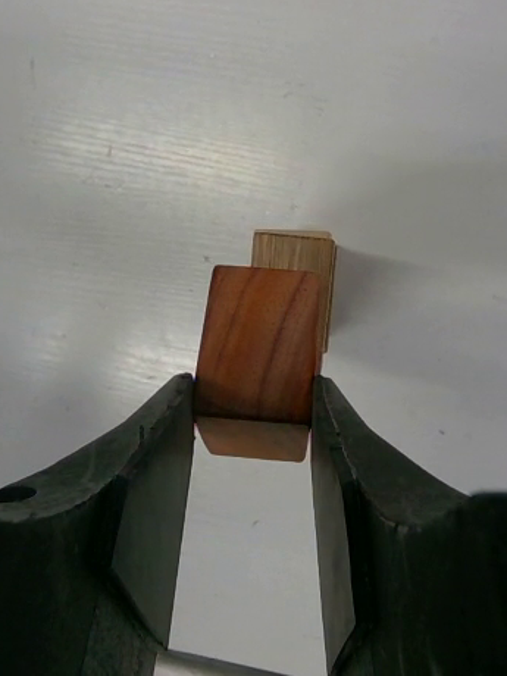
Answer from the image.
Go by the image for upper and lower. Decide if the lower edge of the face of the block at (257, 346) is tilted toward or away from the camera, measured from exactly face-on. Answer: toward
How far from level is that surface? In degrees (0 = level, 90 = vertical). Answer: 32 degrees
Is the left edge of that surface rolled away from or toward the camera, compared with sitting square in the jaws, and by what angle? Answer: away by 1 degree
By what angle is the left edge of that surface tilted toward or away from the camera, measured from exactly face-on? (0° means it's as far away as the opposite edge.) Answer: away by 3 degrees
